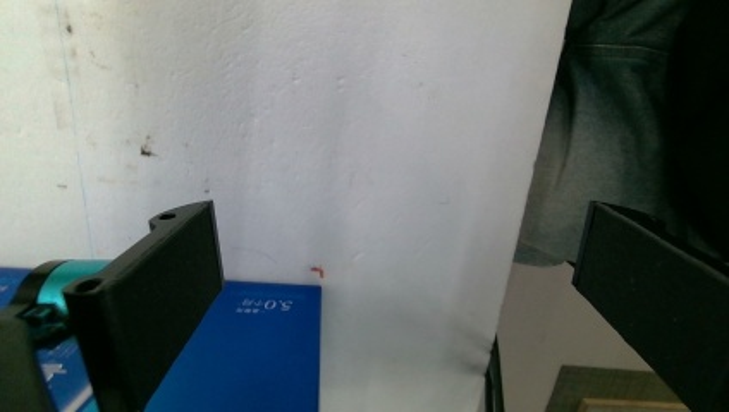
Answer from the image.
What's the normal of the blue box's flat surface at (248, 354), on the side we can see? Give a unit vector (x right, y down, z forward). [0.13, -0.94, -0.31]
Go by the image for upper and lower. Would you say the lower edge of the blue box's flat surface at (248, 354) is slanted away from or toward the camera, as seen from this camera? toward
